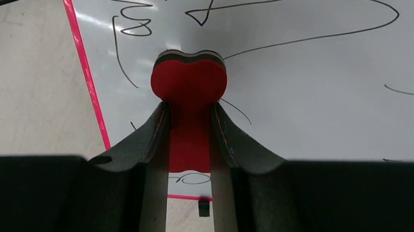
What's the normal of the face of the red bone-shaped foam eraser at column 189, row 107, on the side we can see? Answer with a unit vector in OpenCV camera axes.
[0.07, 0.51, -0.86]
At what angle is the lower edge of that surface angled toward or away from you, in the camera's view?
29° away
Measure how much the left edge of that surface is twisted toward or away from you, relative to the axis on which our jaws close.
1° toward
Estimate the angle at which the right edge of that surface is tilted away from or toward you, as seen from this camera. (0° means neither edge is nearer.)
1° away
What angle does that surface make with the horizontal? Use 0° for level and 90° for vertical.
23°
